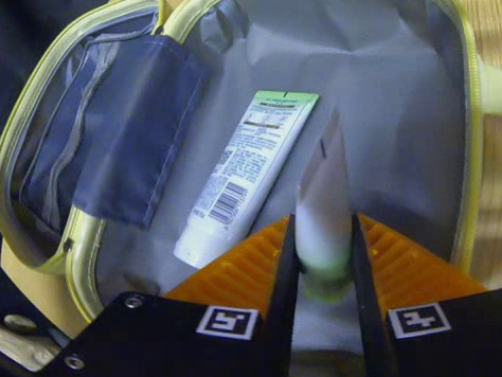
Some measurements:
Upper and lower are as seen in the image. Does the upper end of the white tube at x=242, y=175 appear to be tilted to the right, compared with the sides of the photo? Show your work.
Ends: upper x=294, y=84; lower x=193, y=266
Result: Yes.
